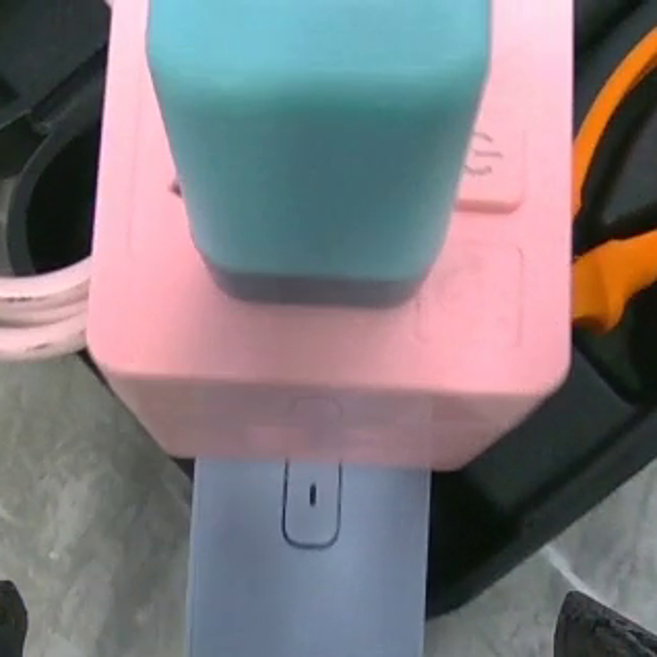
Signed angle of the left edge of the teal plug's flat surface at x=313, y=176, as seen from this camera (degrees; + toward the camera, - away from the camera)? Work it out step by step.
Normal (right, down, forward): x=0.00, y=0.94, z=-0.35
Result: -1
